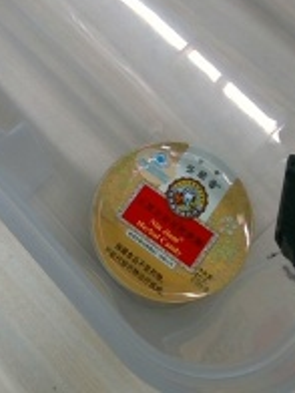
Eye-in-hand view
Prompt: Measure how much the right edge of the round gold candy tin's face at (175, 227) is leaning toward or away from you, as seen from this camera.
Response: away by 10°

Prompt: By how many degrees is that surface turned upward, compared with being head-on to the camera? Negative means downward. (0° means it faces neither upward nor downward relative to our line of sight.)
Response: 3

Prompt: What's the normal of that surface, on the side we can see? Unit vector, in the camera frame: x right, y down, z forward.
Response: [0.11, -0.11, -0.99]

